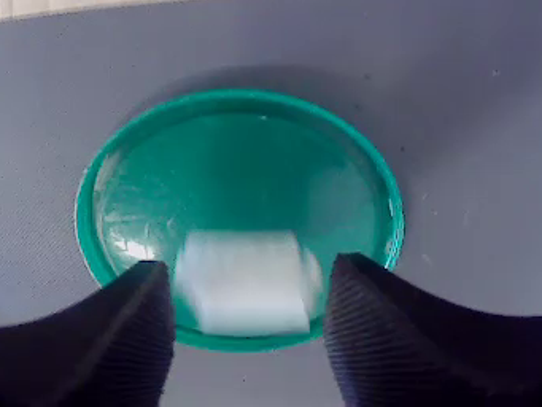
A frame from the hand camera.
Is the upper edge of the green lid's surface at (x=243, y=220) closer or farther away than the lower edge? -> Closer.
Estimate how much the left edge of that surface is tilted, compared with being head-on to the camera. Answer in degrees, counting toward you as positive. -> 1
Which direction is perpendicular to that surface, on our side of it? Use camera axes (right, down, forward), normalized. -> x=0.07, y=0.42, z=-0.90
